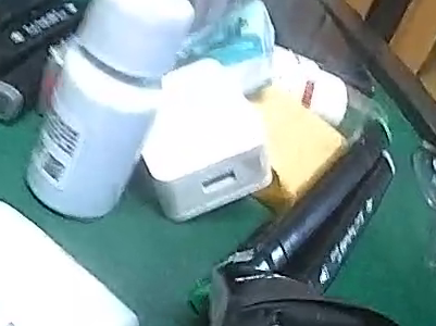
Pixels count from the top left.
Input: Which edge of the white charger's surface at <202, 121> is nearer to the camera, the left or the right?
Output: The left edge.
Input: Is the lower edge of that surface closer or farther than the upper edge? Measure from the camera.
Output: Closer.
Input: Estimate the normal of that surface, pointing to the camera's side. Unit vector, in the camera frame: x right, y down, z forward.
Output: (0.40, -0.66, -0.64)
